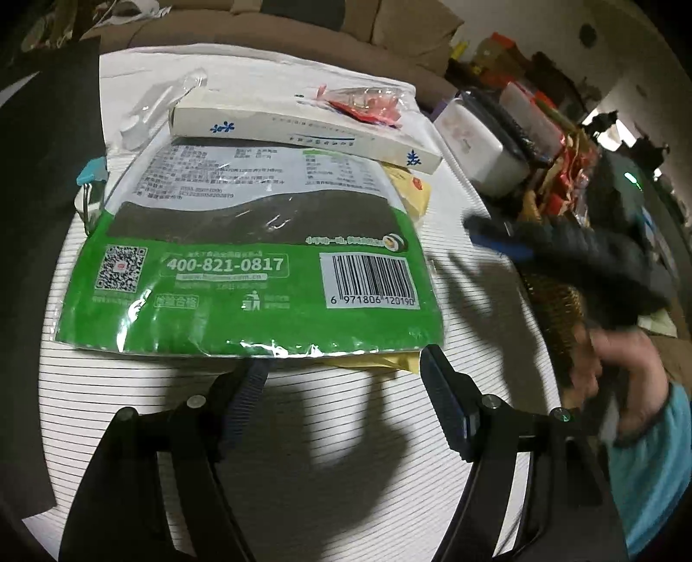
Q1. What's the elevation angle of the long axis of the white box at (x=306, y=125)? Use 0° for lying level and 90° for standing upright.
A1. 4°

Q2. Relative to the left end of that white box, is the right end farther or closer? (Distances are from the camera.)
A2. farther

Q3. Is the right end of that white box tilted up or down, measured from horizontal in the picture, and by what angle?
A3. down by 11°

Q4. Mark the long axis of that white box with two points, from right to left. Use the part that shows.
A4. (x=439, y=164) and (x=170, y=113)

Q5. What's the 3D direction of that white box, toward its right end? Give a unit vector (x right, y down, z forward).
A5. (0.93, 0.07, 0.36)

